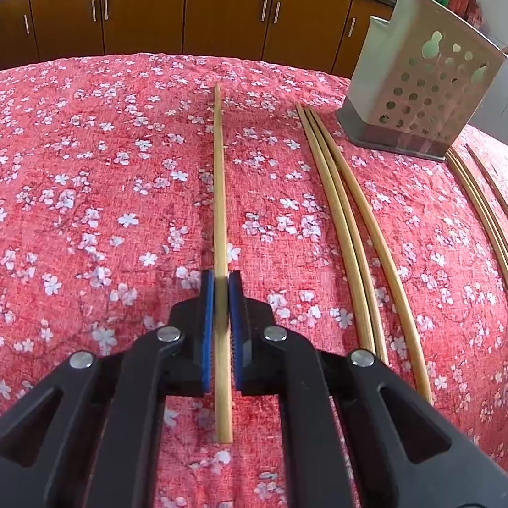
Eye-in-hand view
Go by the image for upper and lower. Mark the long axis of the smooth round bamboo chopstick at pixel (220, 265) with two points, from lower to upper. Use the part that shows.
(223, 443) and (217, 84)
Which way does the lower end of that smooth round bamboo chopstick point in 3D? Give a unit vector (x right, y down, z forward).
(0.08, 0.86, -0.50)
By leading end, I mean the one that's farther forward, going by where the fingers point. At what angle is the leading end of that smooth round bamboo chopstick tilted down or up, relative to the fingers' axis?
up by 36 degrees
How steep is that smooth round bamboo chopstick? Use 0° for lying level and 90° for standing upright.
1 degree
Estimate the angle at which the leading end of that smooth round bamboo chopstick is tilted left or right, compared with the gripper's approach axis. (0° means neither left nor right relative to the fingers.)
left by 1 degree
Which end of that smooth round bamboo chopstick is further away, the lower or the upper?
the upper end
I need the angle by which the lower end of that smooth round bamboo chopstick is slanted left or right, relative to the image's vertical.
right by 1 degree
